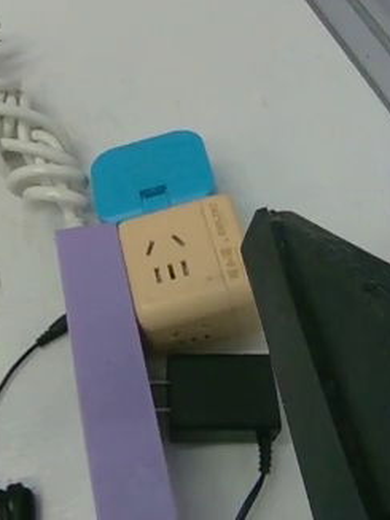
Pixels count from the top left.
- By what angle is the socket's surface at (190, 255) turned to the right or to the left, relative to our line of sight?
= left by 6 deg
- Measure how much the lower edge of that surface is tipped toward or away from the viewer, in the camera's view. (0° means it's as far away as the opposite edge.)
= toward by 25 deg
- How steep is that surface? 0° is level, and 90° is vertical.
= 7 deg
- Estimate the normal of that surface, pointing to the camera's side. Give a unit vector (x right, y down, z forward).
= x=-0.09, y=-0.42, z=-0.90
